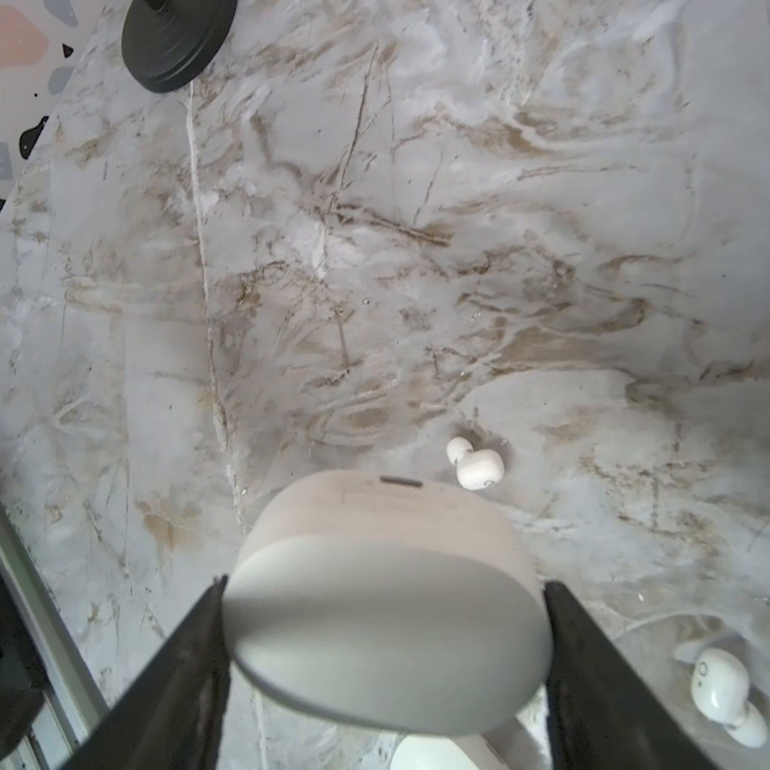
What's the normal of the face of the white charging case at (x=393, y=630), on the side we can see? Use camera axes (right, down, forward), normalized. x=-0.07, y=0.31, z=-0.95
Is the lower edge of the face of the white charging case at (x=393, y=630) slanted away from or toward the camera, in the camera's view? away
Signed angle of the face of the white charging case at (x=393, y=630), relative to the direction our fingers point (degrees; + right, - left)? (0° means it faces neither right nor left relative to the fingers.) -4
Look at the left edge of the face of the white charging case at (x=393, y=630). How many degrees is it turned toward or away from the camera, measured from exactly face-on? 4° away
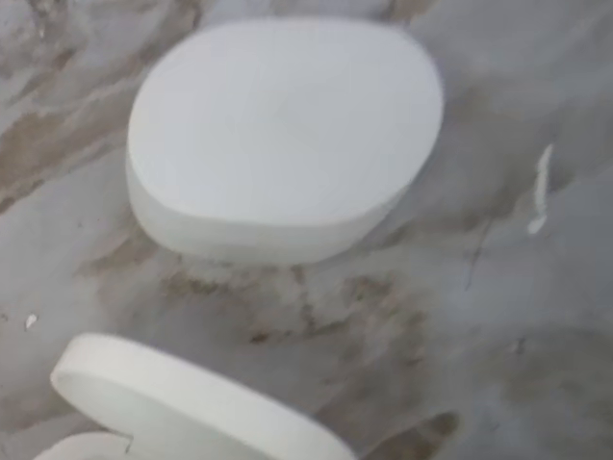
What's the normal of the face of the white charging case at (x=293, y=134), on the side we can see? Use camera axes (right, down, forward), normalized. x=0.18, y=-0.40, z=-0.90
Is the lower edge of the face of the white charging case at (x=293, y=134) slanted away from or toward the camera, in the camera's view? toward
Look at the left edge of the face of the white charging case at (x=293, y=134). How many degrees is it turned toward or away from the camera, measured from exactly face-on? 9° toward
